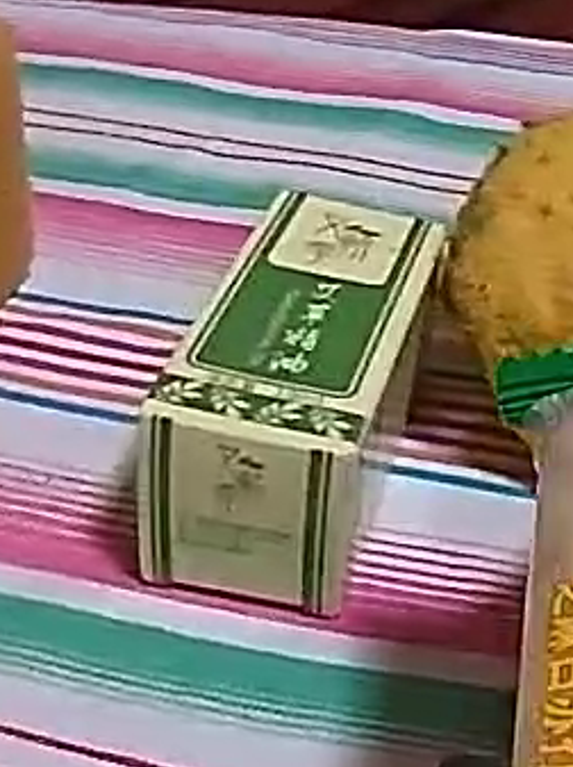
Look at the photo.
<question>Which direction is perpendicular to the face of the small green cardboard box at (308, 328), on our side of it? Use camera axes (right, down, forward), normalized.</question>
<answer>x=0.05, y=-0.82, z=-0.57</answer>
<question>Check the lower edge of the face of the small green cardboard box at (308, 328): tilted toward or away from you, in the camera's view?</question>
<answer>toward</answer>
